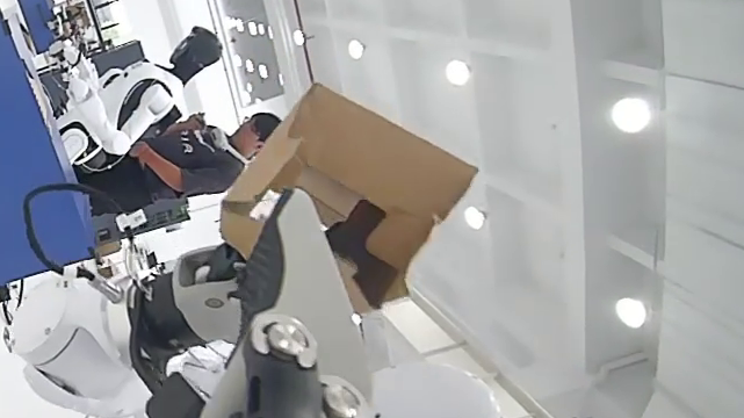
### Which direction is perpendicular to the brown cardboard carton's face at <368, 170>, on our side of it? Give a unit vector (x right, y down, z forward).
[0.12, -0.16, -0.98]

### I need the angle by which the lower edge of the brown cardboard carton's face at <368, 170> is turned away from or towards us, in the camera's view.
13 degrees towards us

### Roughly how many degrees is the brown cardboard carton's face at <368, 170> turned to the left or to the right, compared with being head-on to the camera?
6 degrees to the right

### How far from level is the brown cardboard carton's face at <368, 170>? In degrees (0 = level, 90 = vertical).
80 degrees

